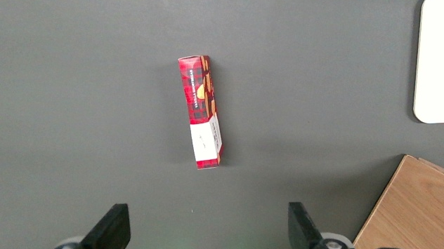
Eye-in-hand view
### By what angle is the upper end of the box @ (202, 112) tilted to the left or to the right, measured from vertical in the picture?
Left by 8 degrees

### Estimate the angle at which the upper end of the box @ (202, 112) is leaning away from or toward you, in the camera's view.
Toward by 10 degrees

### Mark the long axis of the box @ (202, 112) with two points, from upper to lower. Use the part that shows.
(194, 55) and (210, 167)

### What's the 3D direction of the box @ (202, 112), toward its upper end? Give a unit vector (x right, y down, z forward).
[-0.13, -0.97, -0.21]

